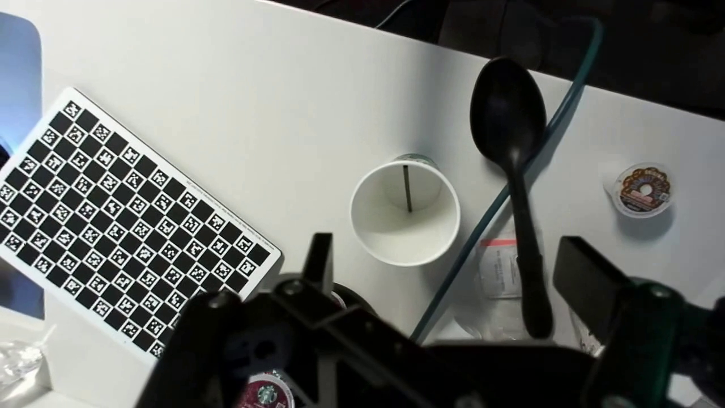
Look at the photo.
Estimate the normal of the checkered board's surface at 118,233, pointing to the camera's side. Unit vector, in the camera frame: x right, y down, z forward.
x=0.03, y=0.05, z=-1.00

